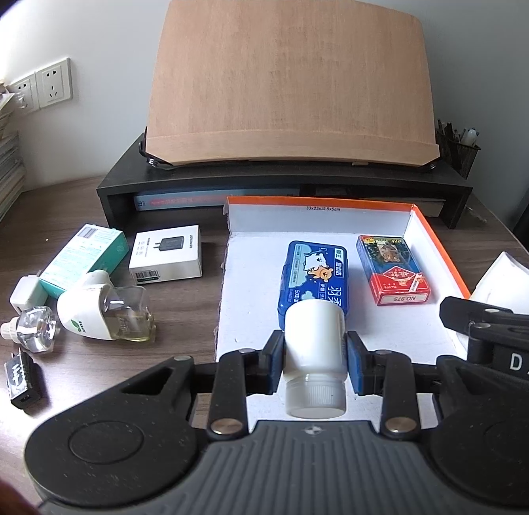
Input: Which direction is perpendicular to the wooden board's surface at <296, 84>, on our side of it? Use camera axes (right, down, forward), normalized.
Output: x=0.05, y=0.15, z=-0.99
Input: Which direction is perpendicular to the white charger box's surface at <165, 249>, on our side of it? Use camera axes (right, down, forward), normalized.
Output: x=0.01, y=-0.71, z=-0.70
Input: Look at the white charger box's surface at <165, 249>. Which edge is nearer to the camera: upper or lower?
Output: The lower edge.
